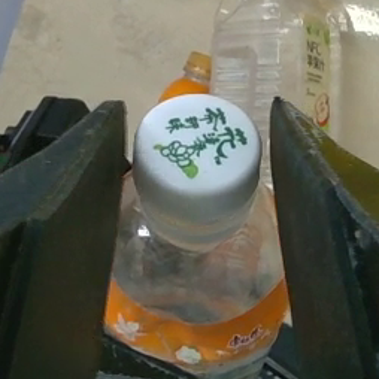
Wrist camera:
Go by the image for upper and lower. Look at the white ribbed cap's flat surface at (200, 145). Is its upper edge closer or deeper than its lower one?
Deeper
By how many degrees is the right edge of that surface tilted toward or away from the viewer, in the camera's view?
Away from the viewer by 1°
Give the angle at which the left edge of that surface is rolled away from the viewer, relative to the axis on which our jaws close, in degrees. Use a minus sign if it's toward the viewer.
-1
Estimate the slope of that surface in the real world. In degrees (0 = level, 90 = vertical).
47°
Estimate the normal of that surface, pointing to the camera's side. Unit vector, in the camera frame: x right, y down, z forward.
(0.00, -0.50, -0.87)
